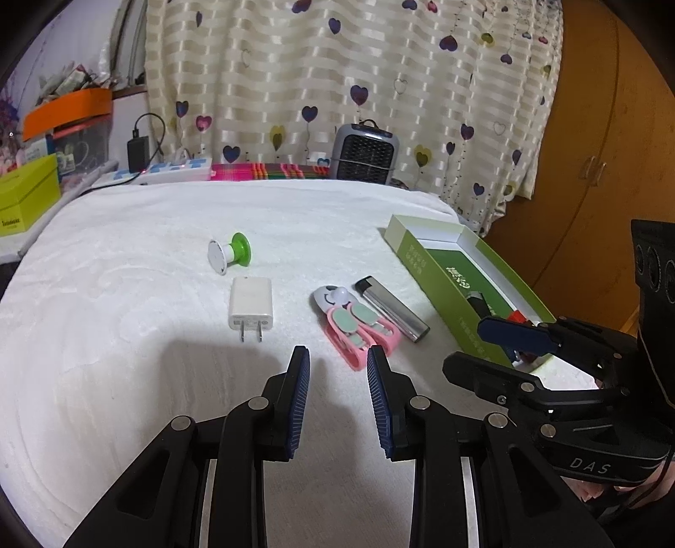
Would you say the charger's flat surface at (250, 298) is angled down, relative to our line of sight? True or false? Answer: false
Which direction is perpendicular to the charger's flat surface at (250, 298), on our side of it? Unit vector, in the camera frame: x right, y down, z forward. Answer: [0.24, -0.74, -0.63]
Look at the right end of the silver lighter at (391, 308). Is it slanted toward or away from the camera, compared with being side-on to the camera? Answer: toward the camera
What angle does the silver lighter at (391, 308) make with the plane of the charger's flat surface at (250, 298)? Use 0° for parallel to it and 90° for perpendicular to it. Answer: 0 deg
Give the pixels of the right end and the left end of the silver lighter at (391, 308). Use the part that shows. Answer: (422, 337) and (359, 278)
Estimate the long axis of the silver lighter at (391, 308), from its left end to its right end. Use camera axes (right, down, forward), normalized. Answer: [0.64, 0.60, -0.48]
